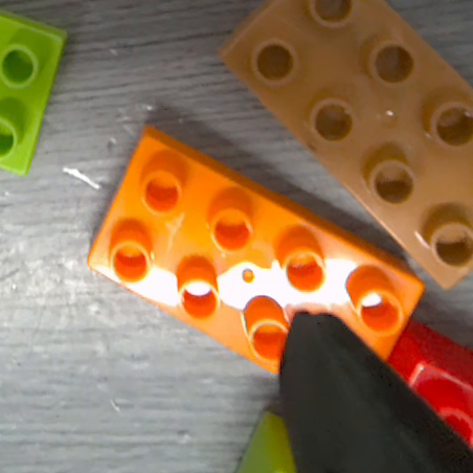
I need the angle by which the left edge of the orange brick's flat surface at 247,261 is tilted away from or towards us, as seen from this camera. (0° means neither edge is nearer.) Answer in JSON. {"direction": "towards", "degrees": 4}
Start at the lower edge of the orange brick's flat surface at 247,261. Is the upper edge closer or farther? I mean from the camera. closer
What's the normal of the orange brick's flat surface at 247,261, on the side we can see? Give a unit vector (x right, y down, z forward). (0.05, 0.38, -0.93)
